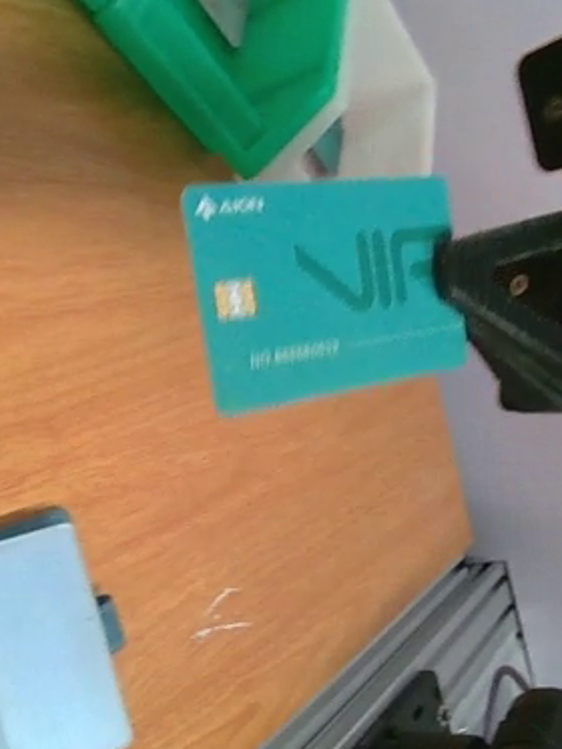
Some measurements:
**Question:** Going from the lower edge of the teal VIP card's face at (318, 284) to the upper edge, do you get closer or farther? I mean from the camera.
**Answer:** farther

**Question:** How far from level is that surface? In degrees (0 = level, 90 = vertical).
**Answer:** 24 deg

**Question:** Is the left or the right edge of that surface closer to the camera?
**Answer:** left

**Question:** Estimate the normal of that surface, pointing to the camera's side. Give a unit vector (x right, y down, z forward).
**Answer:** x=0.56, y=-0.09, z=-0.83

